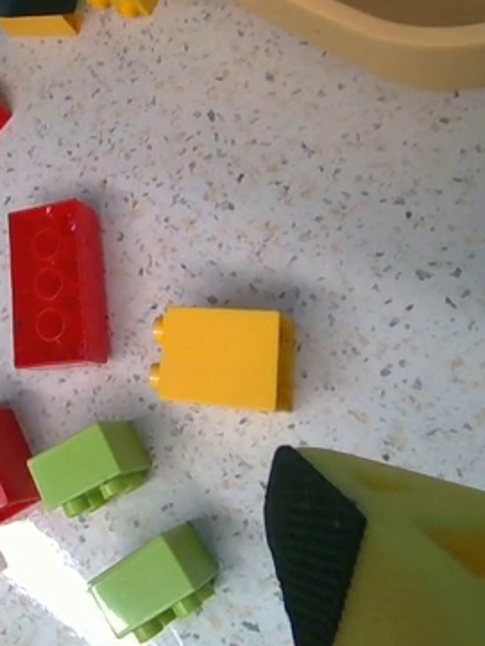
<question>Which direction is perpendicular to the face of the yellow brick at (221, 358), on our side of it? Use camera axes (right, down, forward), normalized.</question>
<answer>[-0.21, -0.12, -0.97]</answer>
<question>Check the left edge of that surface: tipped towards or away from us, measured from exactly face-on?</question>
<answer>Away from us</answer>
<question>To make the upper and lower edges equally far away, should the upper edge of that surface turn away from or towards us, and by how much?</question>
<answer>Turn it 4 degrees towards us</answer>
